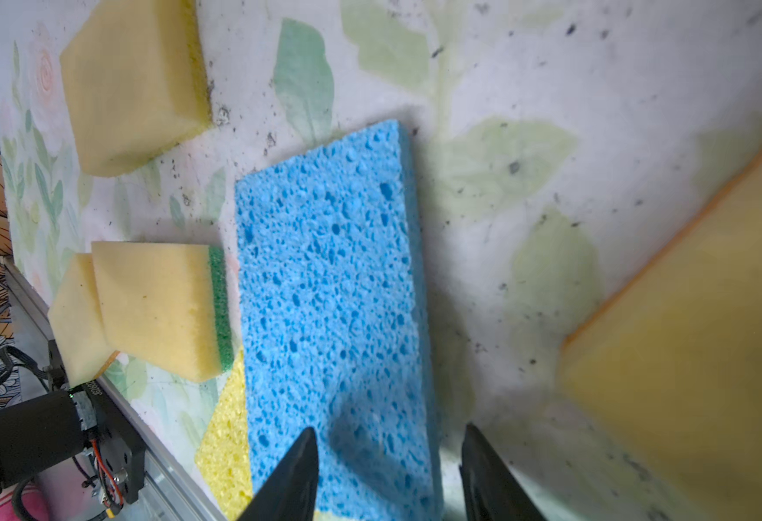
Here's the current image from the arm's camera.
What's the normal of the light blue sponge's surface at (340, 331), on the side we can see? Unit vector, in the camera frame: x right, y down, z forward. [-0.45, -0.05, -0.89]
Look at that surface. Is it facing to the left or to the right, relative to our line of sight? Left
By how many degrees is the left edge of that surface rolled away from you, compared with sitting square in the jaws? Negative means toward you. 26
